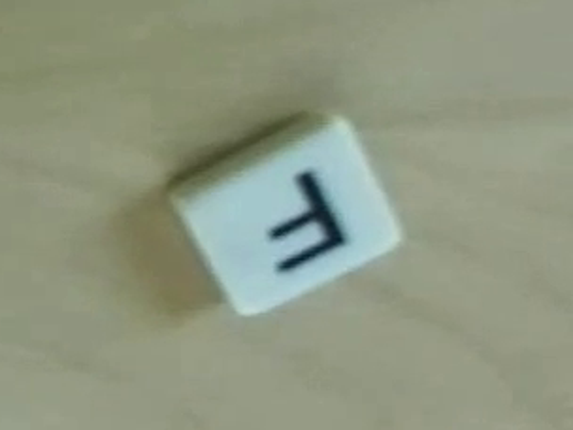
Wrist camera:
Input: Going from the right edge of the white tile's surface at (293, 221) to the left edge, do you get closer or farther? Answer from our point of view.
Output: closer
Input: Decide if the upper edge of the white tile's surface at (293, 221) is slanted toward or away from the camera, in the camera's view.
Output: toward the camera
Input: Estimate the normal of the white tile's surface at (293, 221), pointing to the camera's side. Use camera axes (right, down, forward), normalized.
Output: x=0.39, y=0.42, z=-0.82
